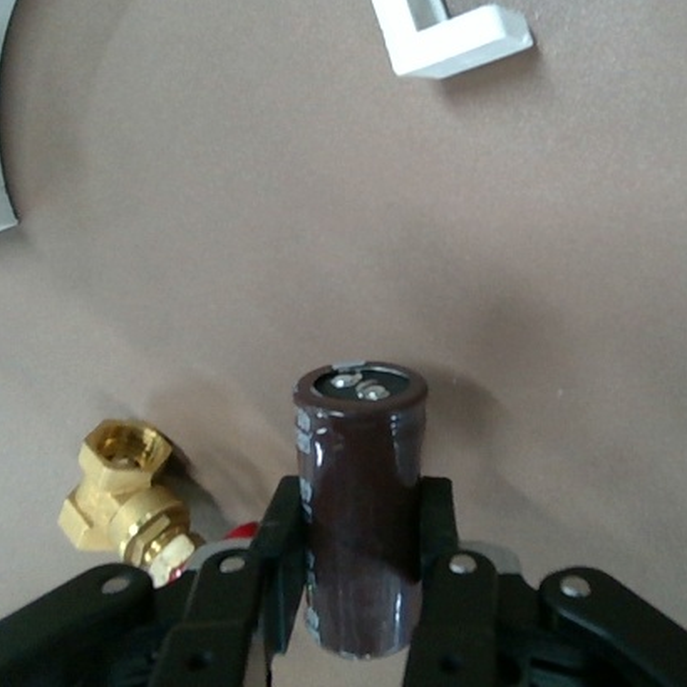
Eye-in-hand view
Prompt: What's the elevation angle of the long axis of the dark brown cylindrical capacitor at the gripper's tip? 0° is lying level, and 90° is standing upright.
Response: 1 degree

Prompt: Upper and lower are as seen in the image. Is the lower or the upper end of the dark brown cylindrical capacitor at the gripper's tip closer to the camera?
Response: Upper

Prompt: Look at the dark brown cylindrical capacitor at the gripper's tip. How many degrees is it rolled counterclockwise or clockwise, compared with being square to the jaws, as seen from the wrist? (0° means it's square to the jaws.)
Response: 1 degree counterclockwise

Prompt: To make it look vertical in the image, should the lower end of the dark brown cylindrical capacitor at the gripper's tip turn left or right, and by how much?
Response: Turn it 3 degrees left

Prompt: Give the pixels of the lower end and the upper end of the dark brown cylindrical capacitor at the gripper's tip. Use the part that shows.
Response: (372, 656) and (356, 363)

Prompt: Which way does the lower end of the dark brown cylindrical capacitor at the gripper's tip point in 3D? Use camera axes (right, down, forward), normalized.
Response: (0.06, 0.96, 0.26)

